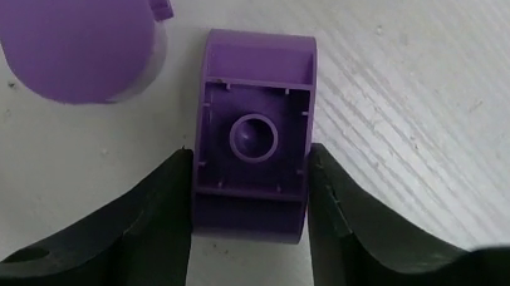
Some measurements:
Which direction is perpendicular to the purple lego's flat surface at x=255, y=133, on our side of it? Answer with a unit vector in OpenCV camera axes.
[-0.02, 0.06, -1.00]

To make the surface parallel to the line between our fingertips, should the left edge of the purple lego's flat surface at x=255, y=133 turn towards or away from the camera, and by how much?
turn it 1 degree away from the camera

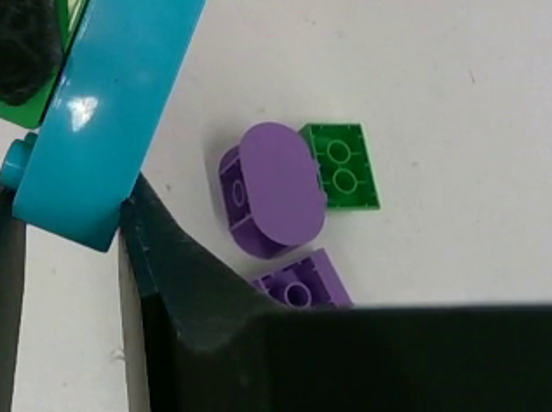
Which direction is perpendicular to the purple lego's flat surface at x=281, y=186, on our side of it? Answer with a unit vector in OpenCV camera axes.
[0.40, -0.30, -0.87]

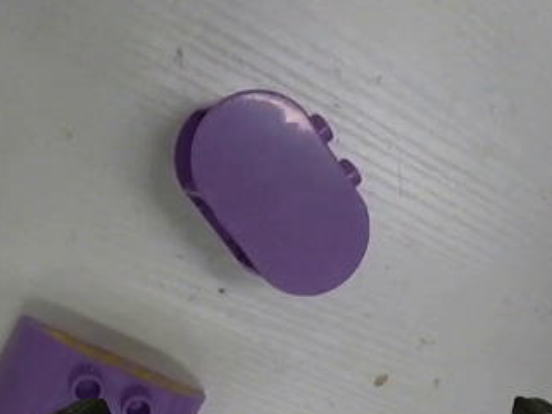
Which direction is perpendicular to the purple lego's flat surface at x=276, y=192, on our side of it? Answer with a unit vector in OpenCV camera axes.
[0.28, 0.07, -0.96]

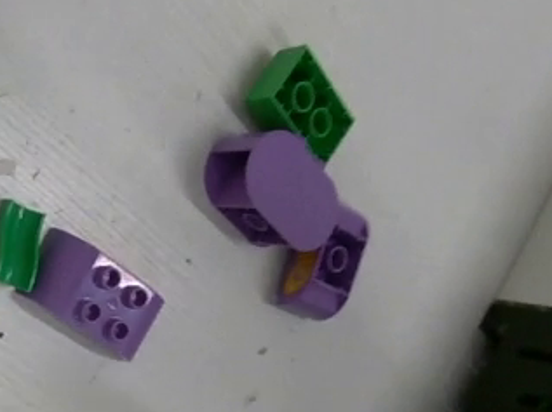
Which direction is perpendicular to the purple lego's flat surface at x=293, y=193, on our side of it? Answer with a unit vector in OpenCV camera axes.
[0.68, 0.02, -0.73]

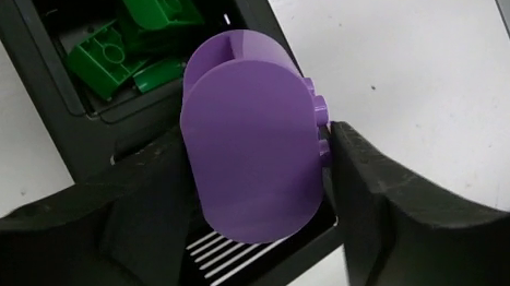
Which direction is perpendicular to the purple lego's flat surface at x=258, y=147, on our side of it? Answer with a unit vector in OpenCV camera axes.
[0.01, 0.41, -0.91]

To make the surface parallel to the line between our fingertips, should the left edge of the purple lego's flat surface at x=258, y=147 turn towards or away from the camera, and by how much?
turn it 4 degrees away from the camera

